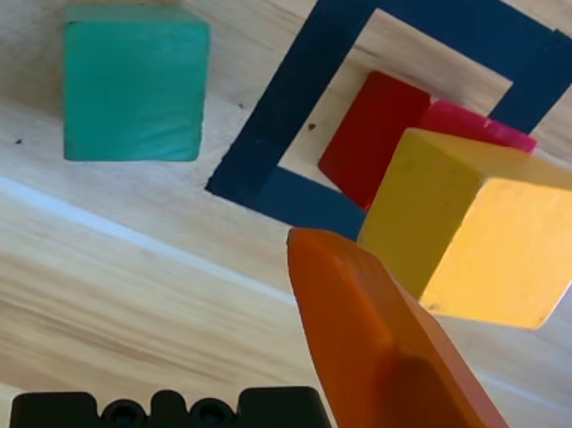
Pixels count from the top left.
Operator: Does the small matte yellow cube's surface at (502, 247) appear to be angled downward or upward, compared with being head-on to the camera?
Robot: Down.
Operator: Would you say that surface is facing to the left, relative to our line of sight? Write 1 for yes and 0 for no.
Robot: 0
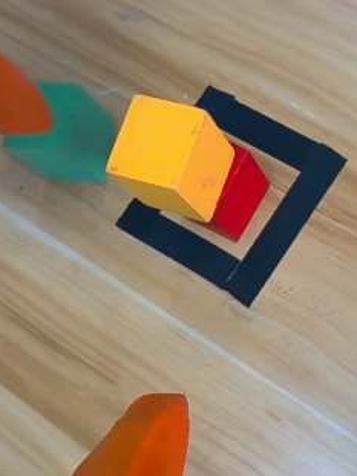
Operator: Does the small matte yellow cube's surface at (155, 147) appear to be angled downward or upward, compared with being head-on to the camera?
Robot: Up.
